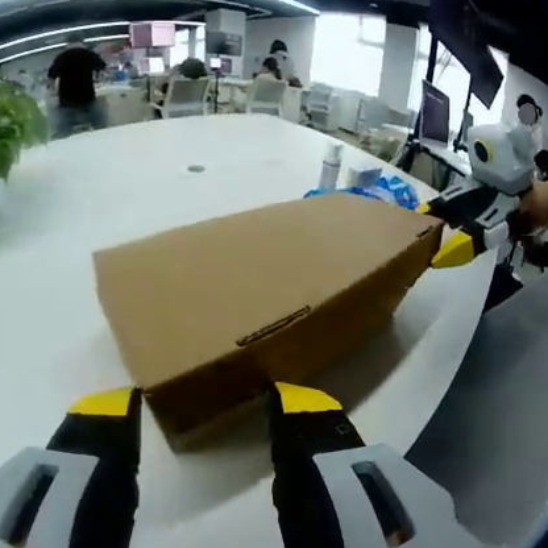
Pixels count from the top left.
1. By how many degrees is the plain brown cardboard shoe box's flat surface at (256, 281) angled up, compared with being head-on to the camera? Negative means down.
57
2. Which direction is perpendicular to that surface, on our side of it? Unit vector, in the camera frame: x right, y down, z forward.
x=0.04, y=-0.85, z=-0.52
